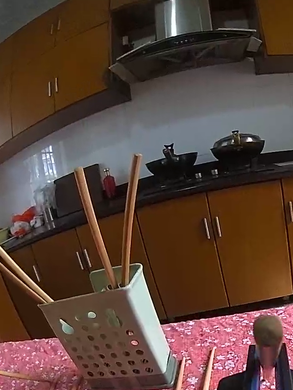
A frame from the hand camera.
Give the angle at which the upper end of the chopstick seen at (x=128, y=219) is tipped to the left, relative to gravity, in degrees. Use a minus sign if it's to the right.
-19
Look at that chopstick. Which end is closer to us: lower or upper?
upper
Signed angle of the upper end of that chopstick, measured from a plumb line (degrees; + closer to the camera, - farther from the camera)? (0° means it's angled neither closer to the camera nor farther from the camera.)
18
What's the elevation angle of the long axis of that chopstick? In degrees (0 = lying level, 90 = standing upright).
64 degrees
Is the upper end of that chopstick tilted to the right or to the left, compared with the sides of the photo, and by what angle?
5 degrees right
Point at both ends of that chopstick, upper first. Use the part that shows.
(x=137, y=153) and (x=125, y=286)
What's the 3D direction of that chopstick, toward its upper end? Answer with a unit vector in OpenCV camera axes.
[0.12, -0.94, -0.32]
